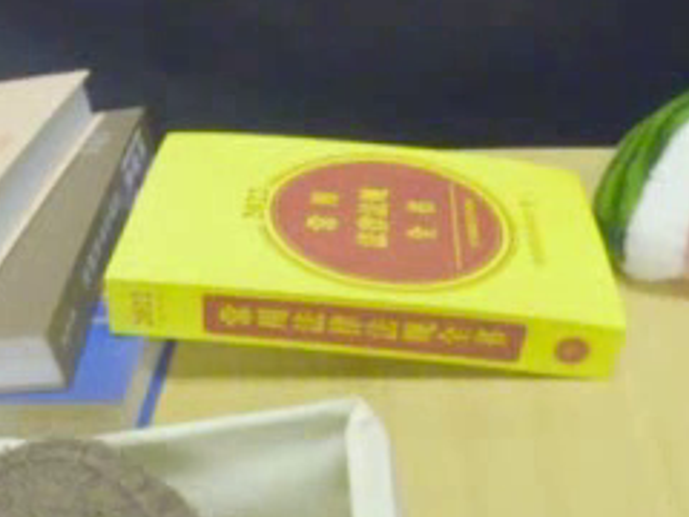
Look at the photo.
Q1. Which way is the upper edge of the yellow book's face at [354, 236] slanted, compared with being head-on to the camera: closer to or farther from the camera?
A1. Farther

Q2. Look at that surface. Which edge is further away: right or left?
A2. Right

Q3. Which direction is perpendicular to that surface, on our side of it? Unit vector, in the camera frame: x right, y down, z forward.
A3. [0.11, -0.80, -0.59]

